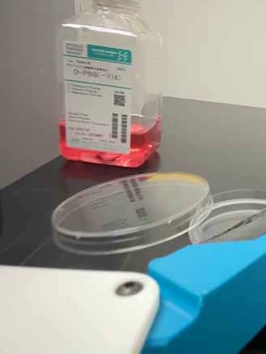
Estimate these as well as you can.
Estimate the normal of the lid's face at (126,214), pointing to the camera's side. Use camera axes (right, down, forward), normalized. [0.00, -0.92, -0.39]
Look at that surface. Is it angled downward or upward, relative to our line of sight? upward
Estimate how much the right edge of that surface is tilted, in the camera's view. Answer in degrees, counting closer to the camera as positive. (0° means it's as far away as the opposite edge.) 2
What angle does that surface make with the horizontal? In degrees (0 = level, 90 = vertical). 1°
